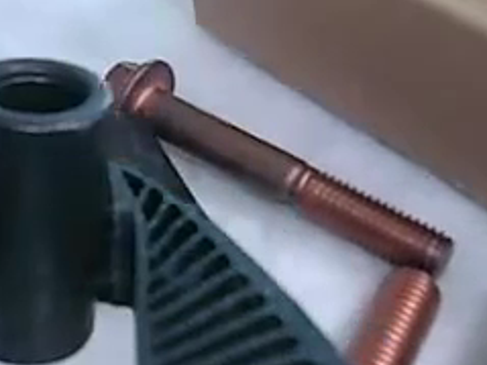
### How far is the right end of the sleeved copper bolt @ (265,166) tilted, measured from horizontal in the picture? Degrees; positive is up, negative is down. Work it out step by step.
Ends: right (444,266); left (106,77)
Result: -29

